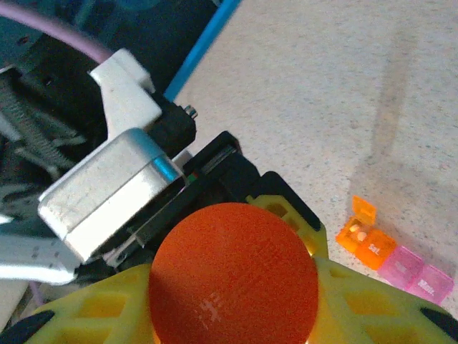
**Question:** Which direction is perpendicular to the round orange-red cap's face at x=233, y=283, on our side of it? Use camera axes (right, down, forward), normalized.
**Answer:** x=0.00, y=-0.38, z=-0.92

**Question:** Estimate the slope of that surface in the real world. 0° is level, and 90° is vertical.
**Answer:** 37 degrees

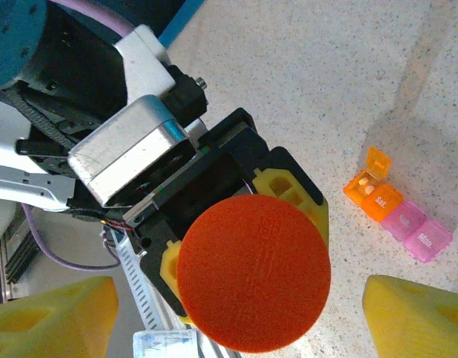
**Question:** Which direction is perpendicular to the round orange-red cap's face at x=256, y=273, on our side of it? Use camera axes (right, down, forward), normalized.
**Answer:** x=-0.05, y=-0.22, z=-0.98

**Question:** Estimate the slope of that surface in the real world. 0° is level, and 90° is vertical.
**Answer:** 31 degrees

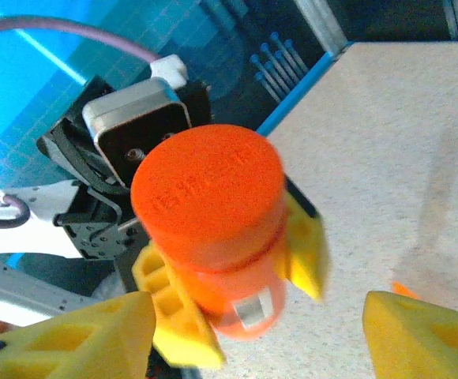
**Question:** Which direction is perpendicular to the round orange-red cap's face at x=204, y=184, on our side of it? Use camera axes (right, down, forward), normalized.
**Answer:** x=-0.11, y=-0.57, z=-0.81

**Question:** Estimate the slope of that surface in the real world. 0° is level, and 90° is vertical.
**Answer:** 36 degrees

